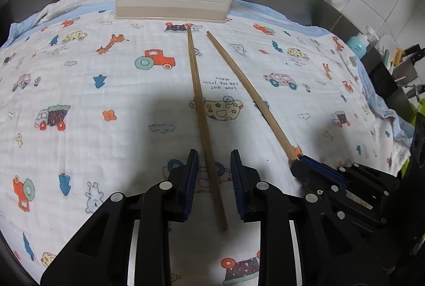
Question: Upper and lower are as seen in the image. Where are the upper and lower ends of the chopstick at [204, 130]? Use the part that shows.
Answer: [188, 27] and [223, 231]

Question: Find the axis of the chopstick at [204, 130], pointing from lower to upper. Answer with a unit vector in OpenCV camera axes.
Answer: [-0.18, -0.94, 0.29]

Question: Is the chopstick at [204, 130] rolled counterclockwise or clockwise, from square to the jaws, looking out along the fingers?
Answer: CCW

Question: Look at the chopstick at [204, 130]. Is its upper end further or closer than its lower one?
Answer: further

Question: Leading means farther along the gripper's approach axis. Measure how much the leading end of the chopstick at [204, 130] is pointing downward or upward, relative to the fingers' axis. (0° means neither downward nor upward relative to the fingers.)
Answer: up by 47°

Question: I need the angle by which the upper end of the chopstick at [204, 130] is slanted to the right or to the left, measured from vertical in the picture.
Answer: left by 10°

